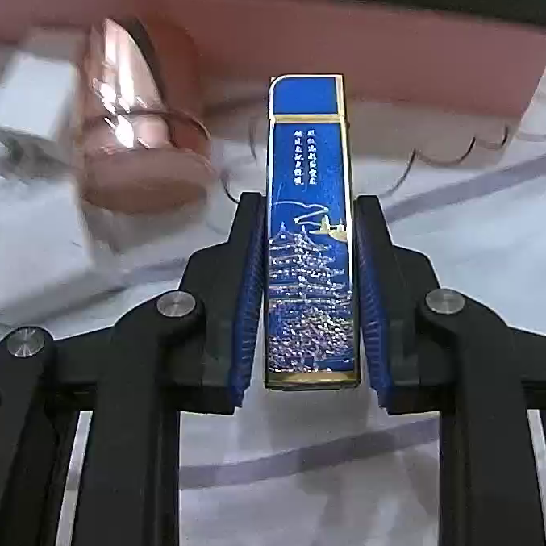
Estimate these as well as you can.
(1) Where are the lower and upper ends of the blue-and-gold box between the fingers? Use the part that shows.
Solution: (312, 389) and (309, 75)
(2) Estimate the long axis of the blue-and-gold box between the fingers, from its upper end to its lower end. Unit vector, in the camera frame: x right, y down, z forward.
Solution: (-0.03, 0.96, -0.29)
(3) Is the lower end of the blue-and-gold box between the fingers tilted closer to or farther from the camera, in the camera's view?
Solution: closer
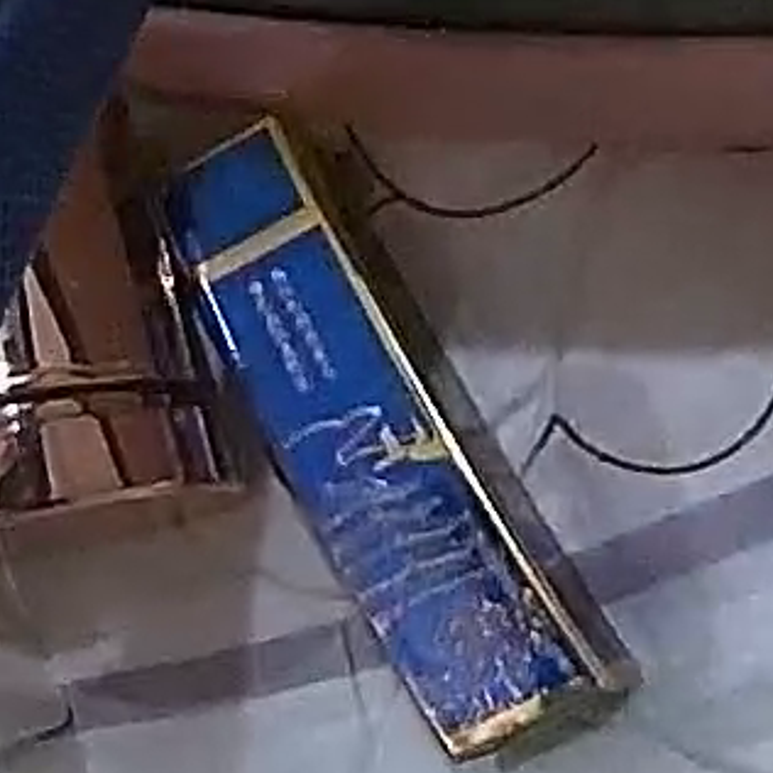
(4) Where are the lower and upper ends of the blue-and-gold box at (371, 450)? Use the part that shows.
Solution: (559, 739) and (206, 143)
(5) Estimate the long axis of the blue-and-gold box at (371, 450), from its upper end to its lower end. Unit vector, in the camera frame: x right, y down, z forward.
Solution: (0.45, 0.86, -0.25)
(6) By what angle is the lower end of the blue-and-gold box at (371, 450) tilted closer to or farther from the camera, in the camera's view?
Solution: closer by 13°
